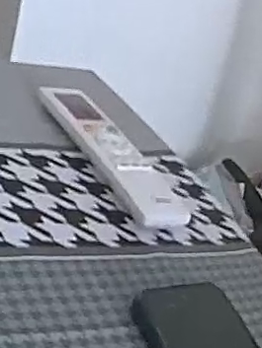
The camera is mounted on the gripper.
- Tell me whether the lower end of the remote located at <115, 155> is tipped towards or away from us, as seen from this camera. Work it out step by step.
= Ends: lower <178, 234>; upper <47, 80>
Axis, upper to lower (right, down, forward): [0.51, 0.56, -0.66]
Result: towards us
